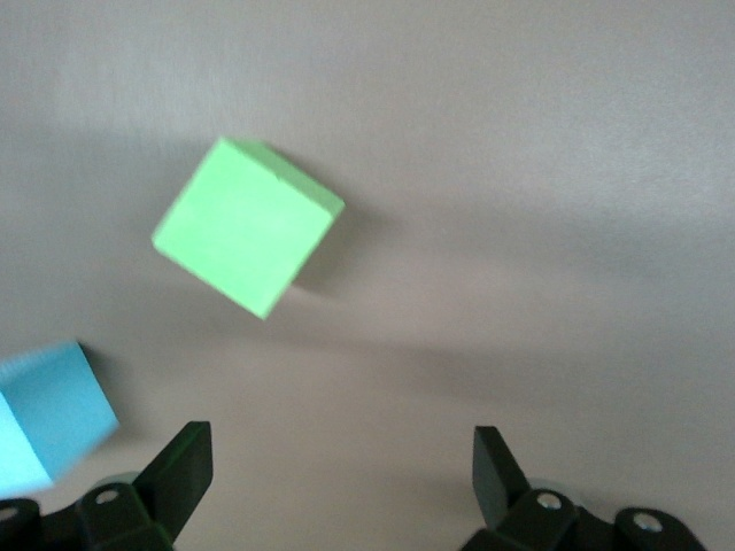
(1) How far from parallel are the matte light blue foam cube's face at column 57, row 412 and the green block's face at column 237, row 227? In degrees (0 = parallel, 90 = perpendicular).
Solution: 88 degrees
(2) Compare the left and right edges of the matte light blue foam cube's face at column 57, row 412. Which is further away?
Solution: The right edge
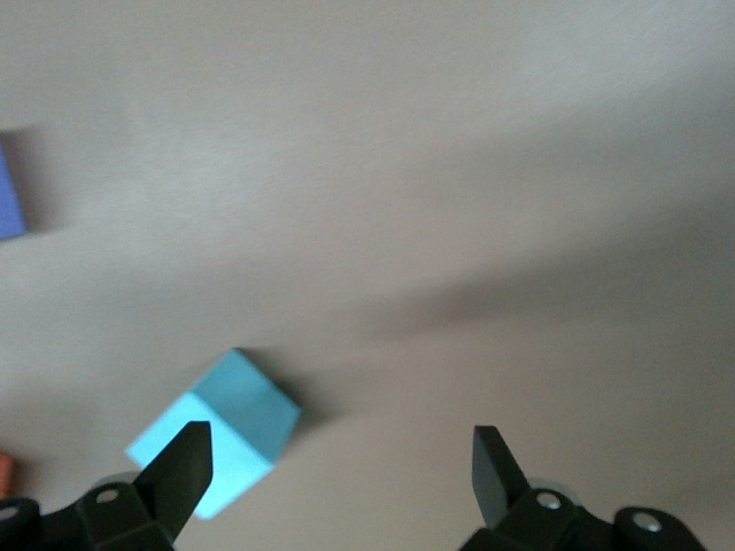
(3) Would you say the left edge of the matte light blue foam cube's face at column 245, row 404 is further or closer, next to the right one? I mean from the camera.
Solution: Closer
